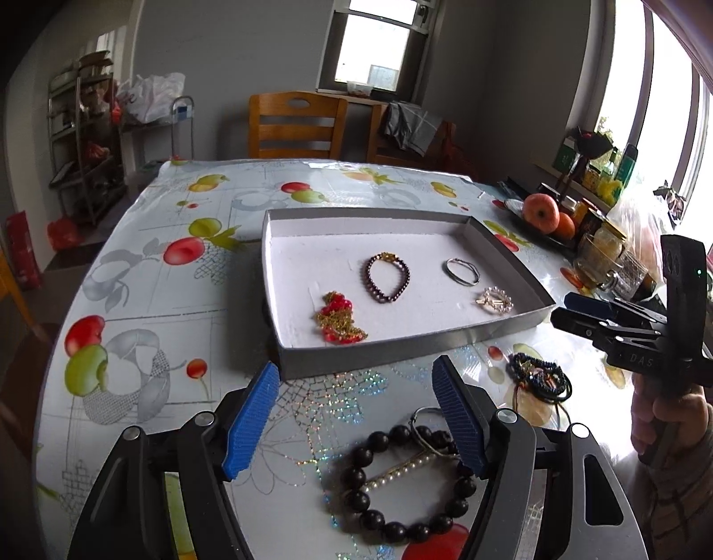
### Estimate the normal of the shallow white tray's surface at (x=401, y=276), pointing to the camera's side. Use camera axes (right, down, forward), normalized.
(0.17, -0.76, -0.63)

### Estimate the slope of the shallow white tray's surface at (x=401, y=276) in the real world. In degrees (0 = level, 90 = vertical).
0°.

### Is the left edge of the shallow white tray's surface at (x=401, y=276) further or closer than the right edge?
Closer.

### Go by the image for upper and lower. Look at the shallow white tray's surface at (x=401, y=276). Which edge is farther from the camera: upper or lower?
Upper.

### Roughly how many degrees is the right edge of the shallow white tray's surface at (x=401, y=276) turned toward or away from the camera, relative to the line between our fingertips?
9° away.

